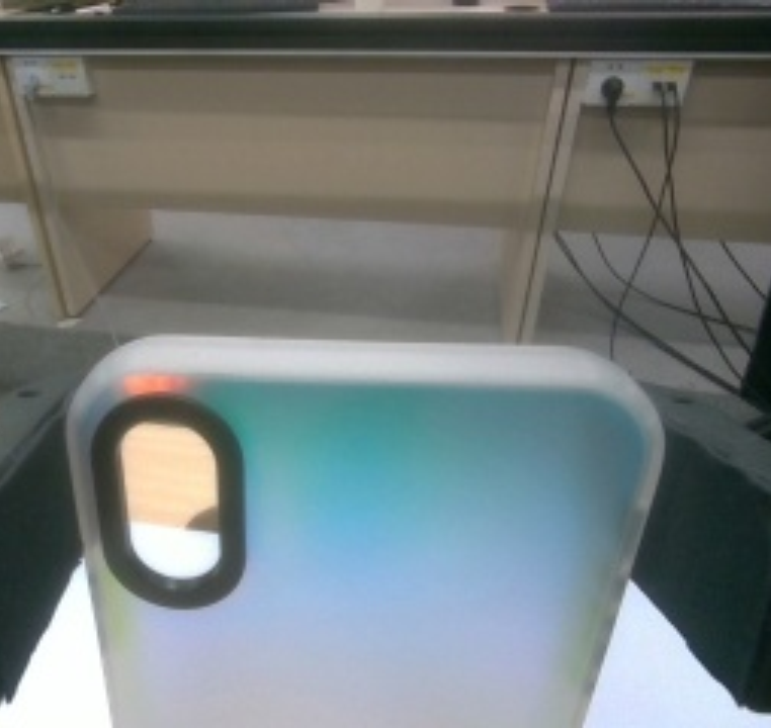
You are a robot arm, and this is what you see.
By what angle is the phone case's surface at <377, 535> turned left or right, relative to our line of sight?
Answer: Right by 7 deg
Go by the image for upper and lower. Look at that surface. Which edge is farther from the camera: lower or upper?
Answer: Lower
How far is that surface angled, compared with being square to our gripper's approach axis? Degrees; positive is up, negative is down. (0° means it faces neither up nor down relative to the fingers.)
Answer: -4
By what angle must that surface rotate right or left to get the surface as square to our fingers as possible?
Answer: Turn it right by 2 deg
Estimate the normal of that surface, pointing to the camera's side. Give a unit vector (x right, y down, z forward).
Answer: [0.12, 0.37, -0.92]
